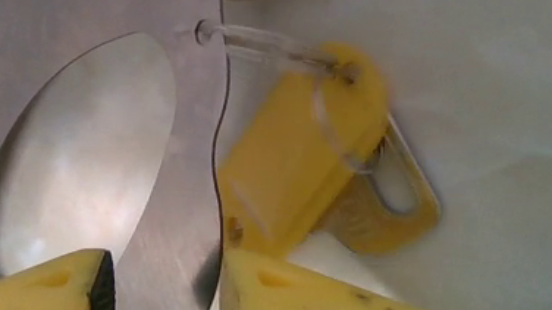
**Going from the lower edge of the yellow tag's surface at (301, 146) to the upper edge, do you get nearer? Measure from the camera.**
yes

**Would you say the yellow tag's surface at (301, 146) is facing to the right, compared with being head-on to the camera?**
no

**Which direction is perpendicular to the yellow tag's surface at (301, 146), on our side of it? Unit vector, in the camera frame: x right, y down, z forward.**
[-0.48, 0.15, -0.86]

